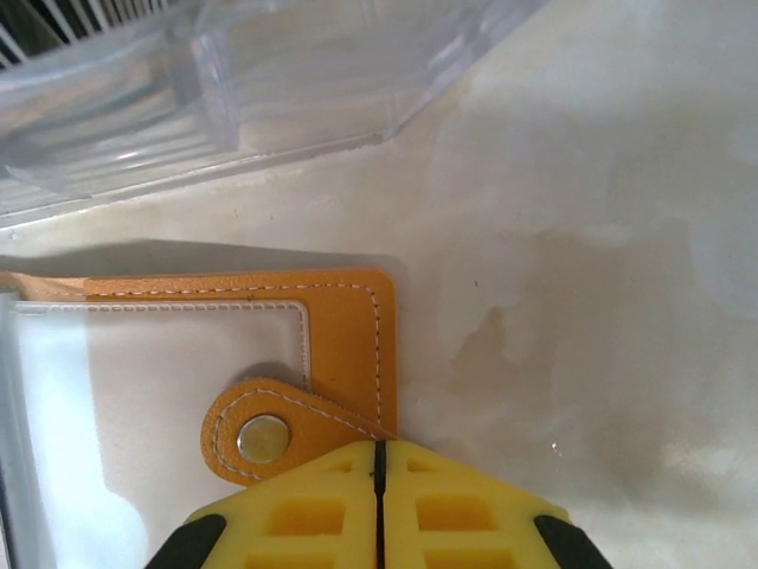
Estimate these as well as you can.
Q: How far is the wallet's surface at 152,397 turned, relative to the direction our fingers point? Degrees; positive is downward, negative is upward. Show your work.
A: Normal (right, down, forward): (-0.04, 0.15, -0.99)
Fingers: (0.00, -0.42, 0.91)
Result: -17
